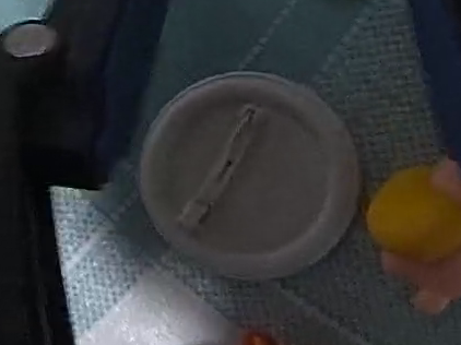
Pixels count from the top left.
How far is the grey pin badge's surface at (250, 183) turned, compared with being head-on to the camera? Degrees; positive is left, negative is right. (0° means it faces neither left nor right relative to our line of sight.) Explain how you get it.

Normal (right, down, forward): [-0.29, 0.07, -0.95]
Result: 16

